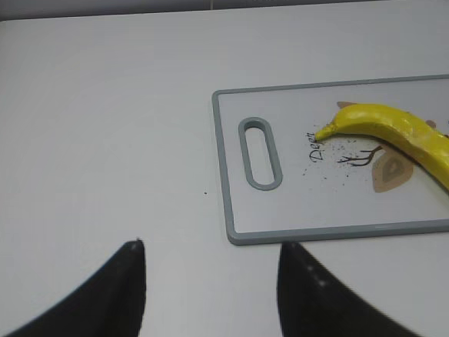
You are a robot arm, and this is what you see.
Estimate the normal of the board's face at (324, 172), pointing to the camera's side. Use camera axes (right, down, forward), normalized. (0.00, -0.63, -0.78)
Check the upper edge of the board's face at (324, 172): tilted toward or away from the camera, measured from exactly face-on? away from the camera
